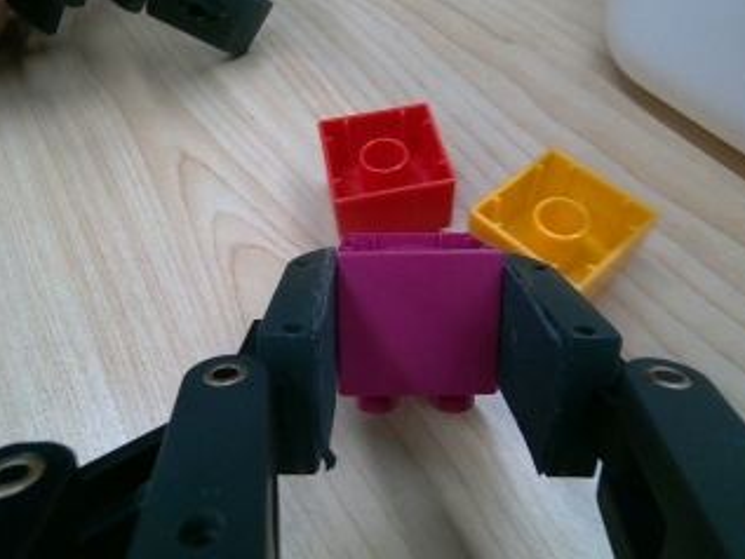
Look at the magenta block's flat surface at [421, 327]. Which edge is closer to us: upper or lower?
Upper.
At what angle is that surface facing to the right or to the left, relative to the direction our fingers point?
Left by 2°.
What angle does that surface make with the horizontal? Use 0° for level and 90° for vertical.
43°.
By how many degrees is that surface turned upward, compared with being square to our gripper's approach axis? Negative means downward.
8
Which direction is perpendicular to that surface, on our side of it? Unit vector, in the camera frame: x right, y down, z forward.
(-0.03, 0.18, -0.98)
